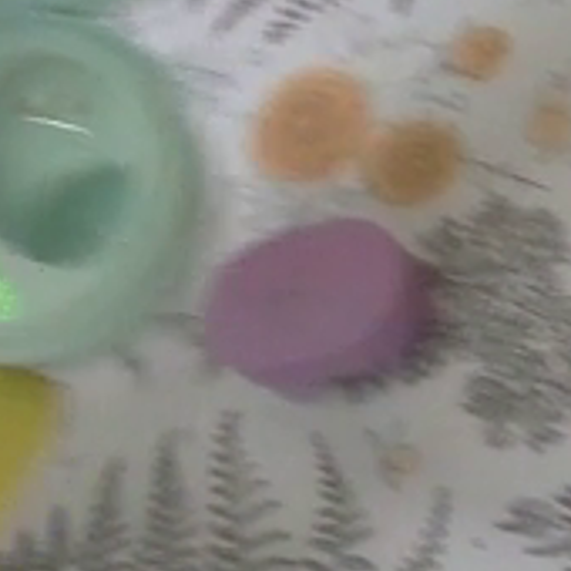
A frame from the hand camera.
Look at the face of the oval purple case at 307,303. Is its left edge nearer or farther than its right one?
Farther.
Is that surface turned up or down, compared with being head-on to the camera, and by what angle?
Up by 25°.
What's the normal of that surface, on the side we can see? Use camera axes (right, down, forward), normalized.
(-0.49, -0.39, -0.78)
